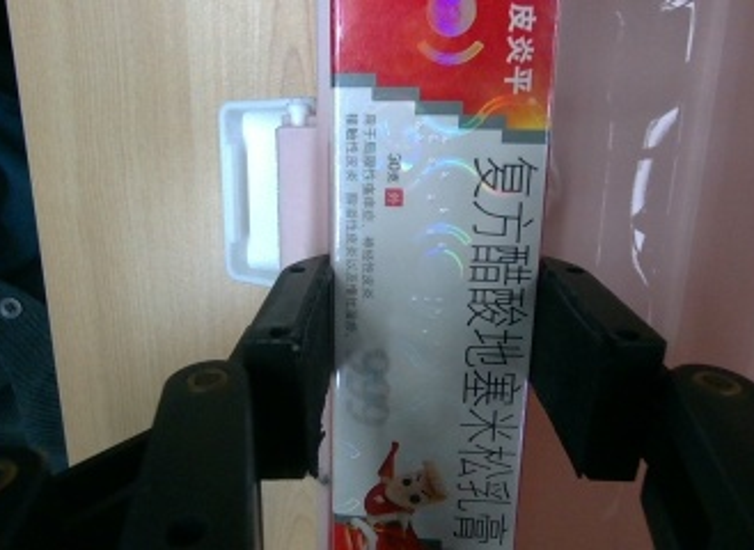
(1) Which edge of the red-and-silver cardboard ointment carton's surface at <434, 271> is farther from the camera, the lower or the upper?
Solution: Lower.
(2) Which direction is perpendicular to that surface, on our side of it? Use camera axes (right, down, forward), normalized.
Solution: [-0.07, 0.17, -0.98]
